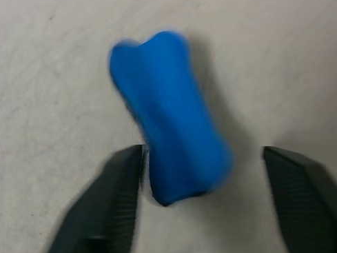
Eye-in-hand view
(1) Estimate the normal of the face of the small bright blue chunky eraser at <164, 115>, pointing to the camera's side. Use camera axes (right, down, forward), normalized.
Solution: x=-0.32, y=-0.18, z=-0.93
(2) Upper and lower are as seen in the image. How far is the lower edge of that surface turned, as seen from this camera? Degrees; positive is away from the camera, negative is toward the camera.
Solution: -13
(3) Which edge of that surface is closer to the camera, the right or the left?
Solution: Right.
